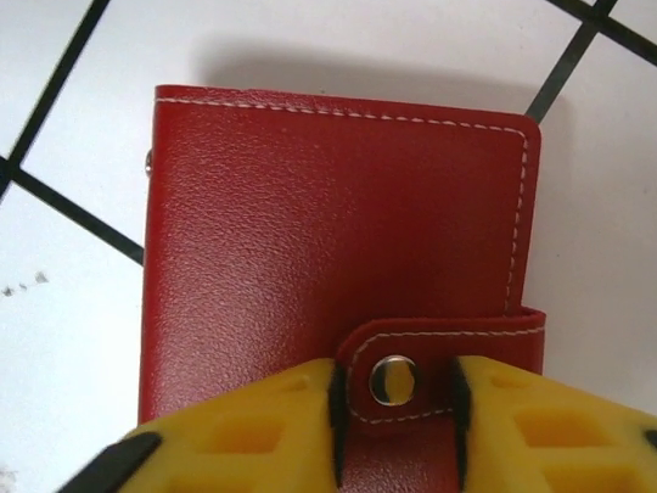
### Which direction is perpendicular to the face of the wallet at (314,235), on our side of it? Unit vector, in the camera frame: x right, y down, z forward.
[-0.12, 0.15, -0.98]

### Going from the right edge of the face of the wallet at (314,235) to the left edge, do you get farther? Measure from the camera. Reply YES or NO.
YES

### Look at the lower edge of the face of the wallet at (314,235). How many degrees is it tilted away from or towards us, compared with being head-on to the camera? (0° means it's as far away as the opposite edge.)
7 degrees away.

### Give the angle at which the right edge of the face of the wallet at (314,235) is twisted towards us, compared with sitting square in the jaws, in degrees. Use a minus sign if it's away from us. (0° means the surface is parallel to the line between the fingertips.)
-1

